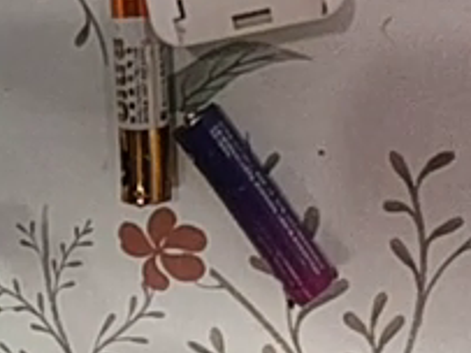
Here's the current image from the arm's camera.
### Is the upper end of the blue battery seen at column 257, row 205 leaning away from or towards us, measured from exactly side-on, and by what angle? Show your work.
Ends: upper column 194, row 114; lower column 317, row 298
Axis, lower to upper (right, down, forward): x=-0.58, y=-0.80, z=-0.13
Result: Towards by 10°

